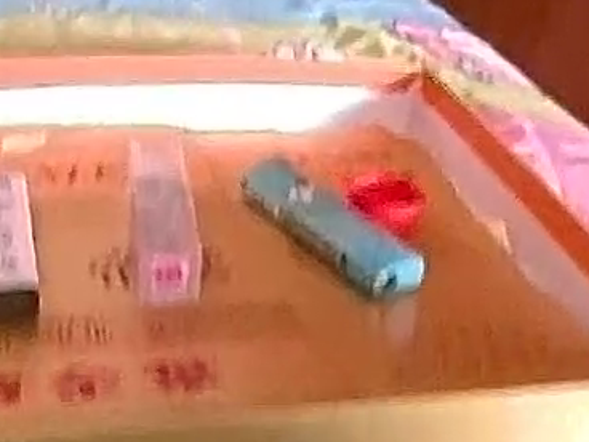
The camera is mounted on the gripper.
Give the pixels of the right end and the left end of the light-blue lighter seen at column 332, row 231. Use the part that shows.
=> column 415, row 295 and column 247, row 169
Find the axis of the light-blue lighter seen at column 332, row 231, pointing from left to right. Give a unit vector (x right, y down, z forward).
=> [0.62, 0.47, -0.63]
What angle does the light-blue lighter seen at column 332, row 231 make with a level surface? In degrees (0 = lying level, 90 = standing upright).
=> 1 degree.
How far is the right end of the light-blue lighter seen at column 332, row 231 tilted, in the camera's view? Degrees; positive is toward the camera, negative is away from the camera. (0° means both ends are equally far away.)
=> 37
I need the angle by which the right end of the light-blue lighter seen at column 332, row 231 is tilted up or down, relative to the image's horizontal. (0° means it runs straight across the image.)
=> 37 degrees down.
